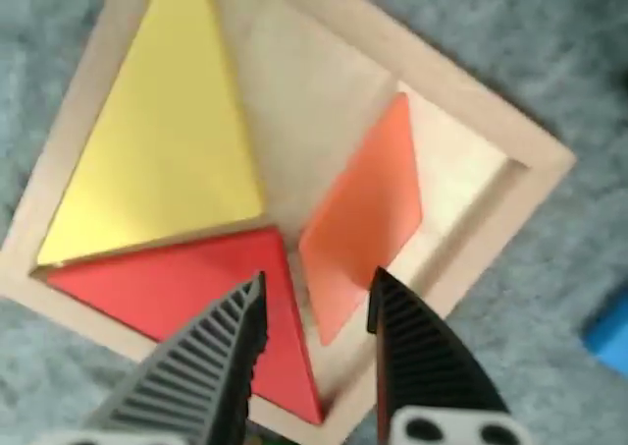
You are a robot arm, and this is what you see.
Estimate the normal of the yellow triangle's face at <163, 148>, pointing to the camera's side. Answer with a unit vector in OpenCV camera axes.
[-0.01, 0.35, -0.94]

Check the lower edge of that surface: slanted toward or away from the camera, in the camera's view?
Away

